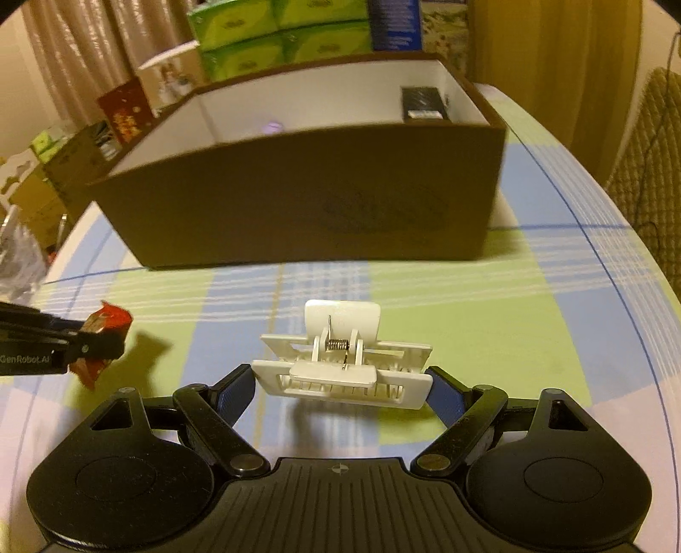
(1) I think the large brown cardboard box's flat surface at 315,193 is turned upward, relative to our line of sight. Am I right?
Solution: nope
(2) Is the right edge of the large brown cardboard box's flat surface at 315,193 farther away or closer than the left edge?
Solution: closer
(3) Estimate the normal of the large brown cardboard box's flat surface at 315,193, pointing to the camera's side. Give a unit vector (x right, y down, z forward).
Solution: x=-0.10, y=0.78, z=-0.61
